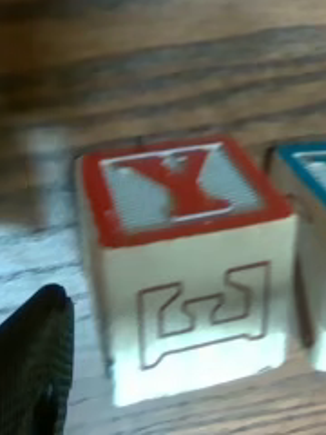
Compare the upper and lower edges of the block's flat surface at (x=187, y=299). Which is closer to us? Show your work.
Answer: Normal (right, down, forward): (0.25, 0.47, -0.85)
Result: Upper
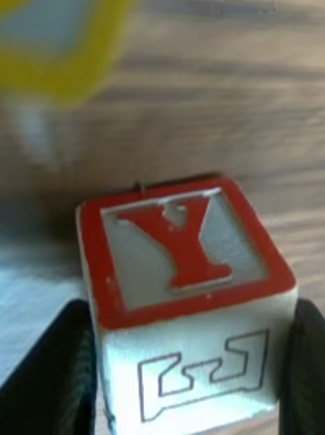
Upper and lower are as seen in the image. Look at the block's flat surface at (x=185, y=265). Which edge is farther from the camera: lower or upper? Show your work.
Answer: Normal (right, down, forward): (0.00, -0.68, -0.73)
Result: Upper
